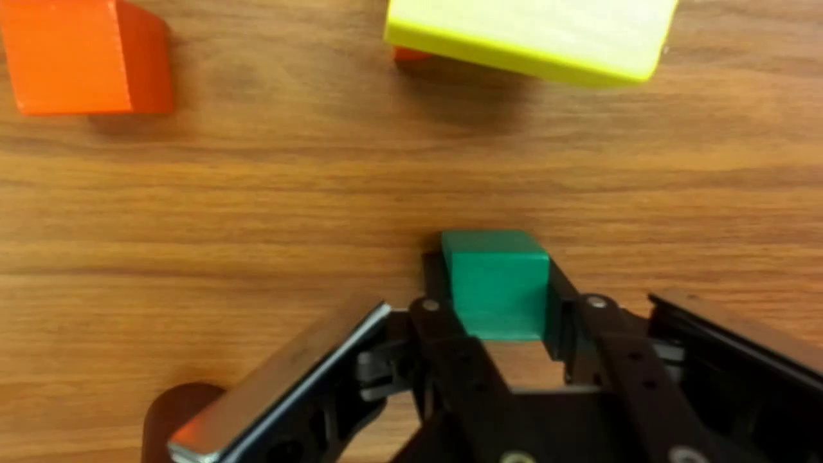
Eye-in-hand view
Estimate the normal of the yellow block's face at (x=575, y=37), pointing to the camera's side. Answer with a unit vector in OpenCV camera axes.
x=0.03, y=0.25, z=-0.97
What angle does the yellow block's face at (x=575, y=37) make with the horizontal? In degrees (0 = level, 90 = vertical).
1 degree
